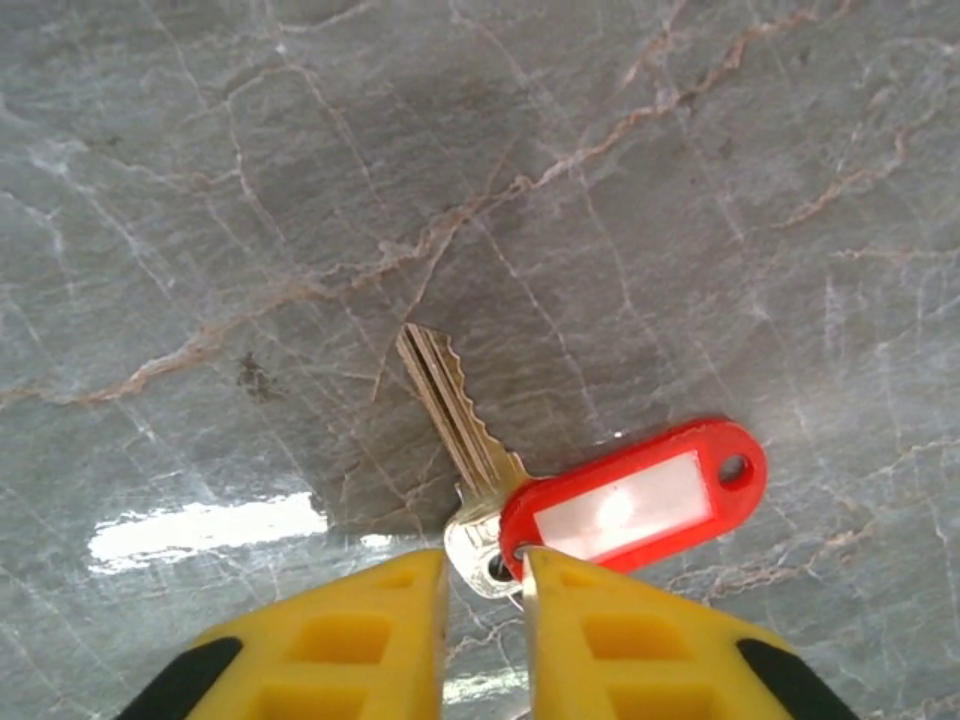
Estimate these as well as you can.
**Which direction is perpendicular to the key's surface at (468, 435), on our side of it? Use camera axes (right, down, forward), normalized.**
(0.12, 0.27, -0.96)

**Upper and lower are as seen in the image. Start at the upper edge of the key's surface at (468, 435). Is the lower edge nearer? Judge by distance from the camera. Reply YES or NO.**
NO

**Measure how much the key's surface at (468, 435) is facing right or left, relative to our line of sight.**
Right by 6°

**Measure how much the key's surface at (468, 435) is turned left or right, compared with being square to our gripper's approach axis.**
Right by 7°

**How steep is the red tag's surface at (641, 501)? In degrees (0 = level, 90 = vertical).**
3°

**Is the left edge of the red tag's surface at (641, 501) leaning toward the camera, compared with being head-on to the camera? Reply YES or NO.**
YES

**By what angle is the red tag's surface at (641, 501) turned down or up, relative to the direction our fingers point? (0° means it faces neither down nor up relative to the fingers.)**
Up by 12°

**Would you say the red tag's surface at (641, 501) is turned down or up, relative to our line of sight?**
Down

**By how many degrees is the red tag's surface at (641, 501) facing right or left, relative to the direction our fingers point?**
Right by 5°

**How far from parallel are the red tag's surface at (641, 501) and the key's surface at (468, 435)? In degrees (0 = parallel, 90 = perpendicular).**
2°

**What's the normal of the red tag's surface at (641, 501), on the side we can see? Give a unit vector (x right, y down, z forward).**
(0.08, 0.25, -0.96)

